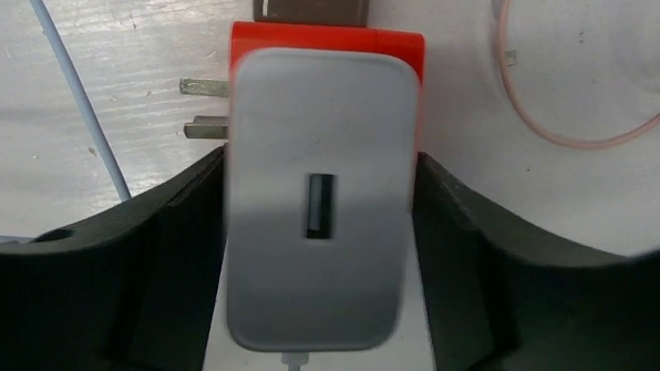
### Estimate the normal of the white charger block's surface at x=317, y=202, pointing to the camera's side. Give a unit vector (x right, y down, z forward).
(0.11, 0.24, -0.96)

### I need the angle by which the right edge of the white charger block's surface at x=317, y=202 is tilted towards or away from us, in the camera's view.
5 degrees away.

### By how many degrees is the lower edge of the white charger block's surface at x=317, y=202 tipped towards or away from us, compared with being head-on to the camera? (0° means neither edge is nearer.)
16 degrees away.

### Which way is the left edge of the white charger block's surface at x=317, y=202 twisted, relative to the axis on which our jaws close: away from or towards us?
Towards.

